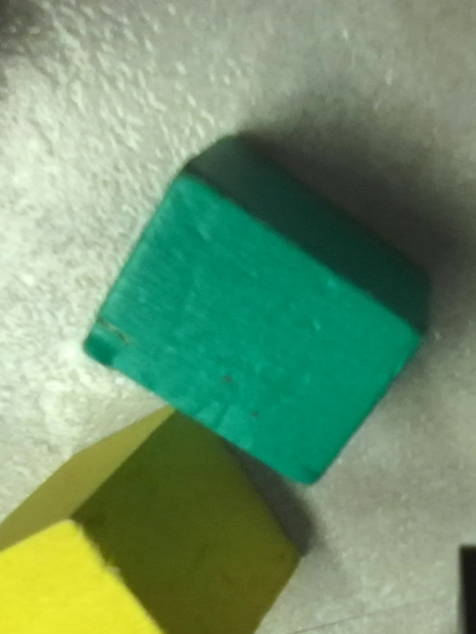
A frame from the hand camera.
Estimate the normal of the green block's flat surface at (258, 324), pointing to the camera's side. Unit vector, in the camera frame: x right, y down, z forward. [-0.22, 0.31, -0.92]
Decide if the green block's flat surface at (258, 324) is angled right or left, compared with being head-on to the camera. Left.
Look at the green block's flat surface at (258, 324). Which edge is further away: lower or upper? Lower.
